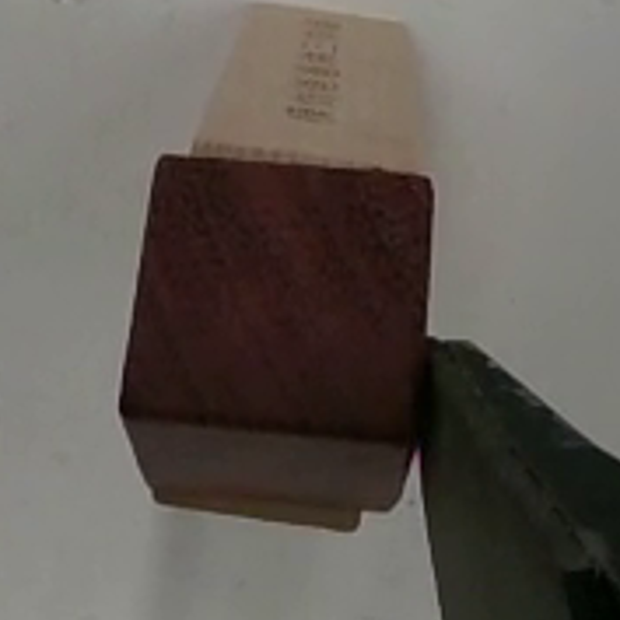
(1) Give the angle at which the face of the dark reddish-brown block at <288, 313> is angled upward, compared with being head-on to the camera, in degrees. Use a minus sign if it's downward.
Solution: 8
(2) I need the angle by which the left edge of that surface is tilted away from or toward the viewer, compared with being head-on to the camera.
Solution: toward by 1 degree
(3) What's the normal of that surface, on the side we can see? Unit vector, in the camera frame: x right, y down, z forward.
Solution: (0.03, -0.15, -0.99)
